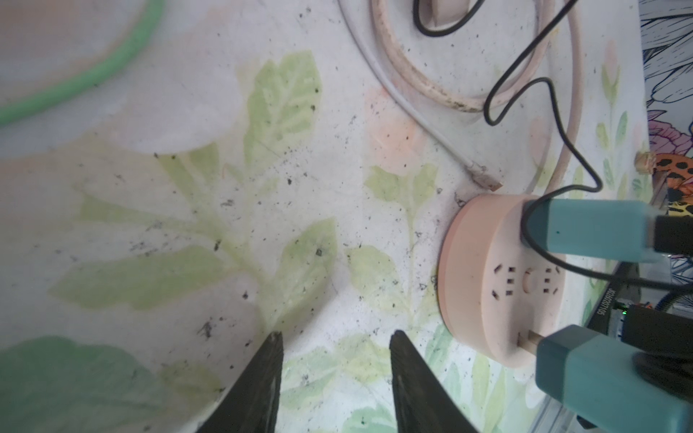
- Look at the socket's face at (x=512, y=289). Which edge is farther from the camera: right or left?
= Right
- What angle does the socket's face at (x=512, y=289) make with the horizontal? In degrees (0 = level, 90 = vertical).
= 2 degrees
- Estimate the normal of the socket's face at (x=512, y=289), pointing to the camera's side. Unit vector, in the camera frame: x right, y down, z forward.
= [0.47, 0.07, -0.88]
